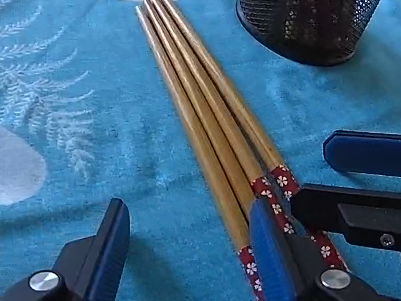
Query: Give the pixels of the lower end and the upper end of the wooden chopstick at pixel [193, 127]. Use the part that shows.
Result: [247, 247] and [138, 7]
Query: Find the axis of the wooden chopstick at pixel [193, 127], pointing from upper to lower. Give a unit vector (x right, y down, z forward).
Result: [0.35, 0.79, -0.51]
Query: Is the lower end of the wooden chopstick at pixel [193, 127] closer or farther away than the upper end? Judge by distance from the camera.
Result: Closer.
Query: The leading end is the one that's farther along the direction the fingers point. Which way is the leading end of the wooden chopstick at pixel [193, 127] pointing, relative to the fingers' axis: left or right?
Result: Left.
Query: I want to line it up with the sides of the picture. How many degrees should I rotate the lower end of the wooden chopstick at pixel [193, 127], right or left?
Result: Turn it 24° left.
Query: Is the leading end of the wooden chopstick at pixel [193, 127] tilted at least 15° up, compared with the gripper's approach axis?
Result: Yes.
